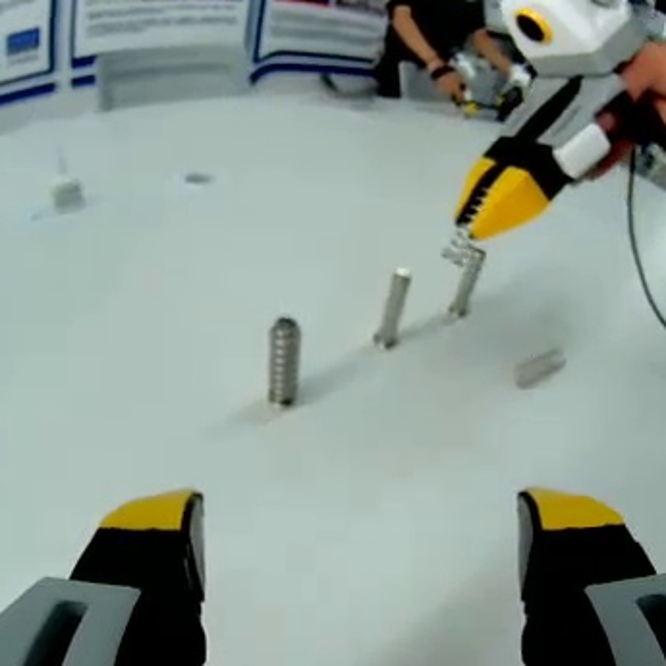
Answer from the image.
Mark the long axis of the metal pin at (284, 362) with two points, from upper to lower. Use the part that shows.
(287, 317) and (281, 406)
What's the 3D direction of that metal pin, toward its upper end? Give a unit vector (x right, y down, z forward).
x=0.12, y=-0.76, z=-0.64
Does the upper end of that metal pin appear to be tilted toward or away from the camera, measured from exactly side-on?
toward
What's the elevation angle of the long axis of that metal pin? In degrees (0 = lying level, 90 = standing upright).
88 degrees
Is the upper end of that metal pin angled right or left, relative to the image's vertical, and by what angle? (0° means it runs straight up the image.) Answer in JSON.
{"direction": "right", "degrees": 3}
